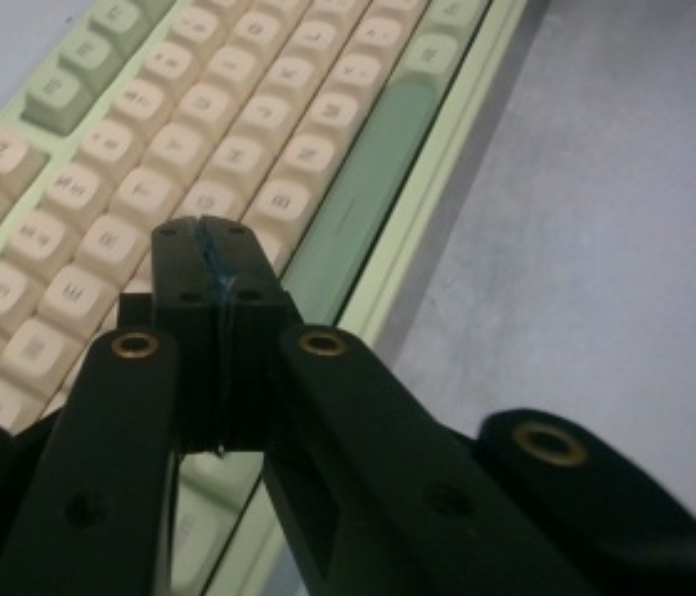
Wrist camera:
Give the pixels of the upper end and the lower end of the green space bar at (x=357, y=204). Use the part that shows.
(x=423, y=78) and (x=298, y=316)

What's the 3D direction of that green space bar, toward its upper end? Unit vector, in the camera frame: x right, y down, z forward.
[0.38, -0.80, 0.46]

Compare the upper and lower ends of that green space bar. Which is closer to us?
Lower.

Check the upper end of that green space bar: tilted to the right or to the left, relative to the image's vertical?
Right.

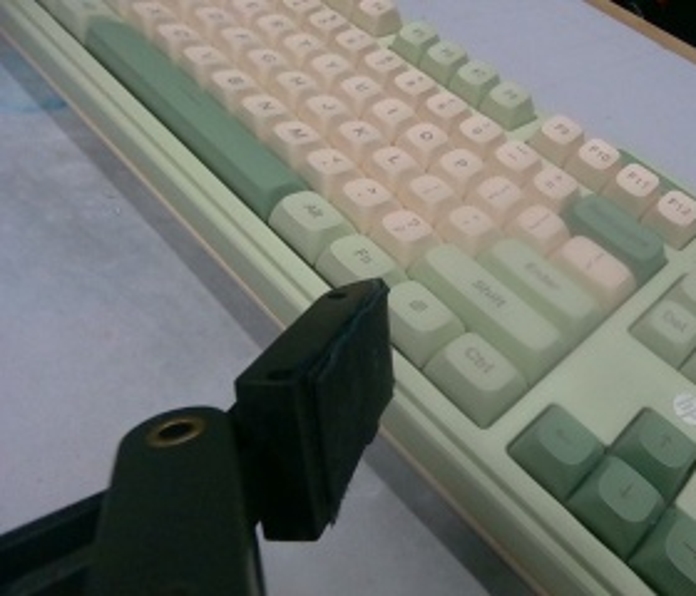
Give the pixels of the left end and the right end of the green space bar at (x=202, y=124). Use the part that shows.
(x=94, y=22) and (x=287, y=205)

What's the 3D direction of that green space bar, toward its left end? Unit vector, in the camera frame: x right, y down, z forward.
[-0.59, -0.61, 0.52]

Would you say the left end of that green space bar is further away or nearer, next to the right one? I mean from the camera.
Further away.

